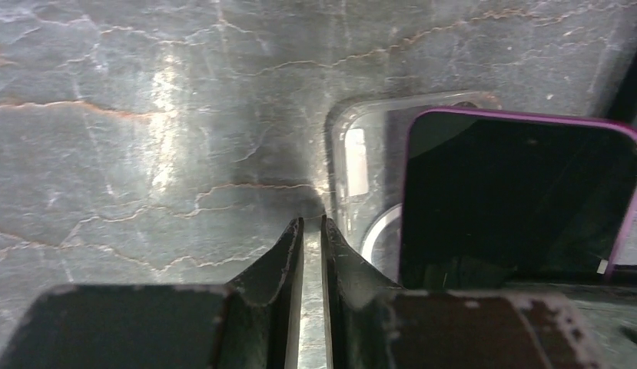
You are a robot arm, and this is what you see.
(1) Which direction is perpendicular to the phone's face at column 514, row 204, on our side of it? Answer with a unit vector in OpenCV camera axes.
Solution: x=-0.60, y=0.32, z=-0.73
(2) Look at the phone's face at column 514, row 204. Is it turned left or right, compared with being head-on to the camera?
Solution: Left
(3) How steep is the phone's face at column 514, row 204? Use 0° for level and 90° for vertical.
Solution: 49 deg
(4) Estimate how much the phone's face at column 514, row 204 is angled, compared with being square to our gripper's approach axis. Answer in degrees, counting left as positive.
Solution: 41
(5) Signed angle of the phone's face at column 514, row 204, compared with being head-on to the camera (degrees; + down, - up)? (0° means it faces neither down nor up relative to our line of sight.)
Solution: 22
